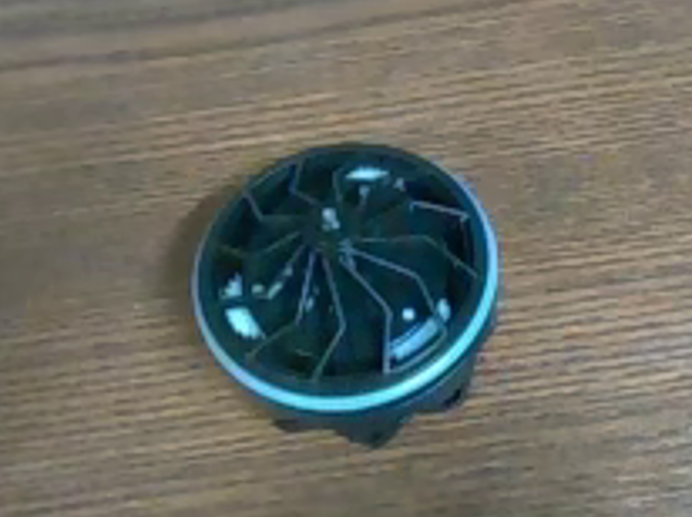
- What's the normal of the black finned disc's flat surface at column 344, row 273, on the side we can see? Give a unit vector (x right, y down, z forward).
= x=-0.17, y=-0.48, z=-0.86
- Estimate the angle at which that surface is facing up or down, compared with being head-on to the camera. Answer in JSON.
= {"direction": "up", "degrees": 29}
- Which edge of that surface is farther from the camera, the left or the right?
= left
